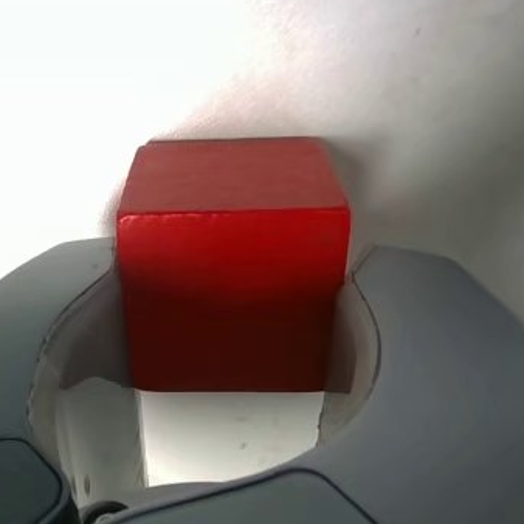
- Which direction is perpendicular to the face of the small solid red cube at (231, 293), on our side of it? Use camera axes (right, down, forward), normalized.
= [0.05, 0.44, -0.90]
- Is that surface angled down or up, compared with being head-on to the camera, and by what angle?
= Down by 29°
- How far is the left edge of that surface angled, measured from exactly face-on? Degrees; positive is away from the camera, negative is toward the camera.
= 0
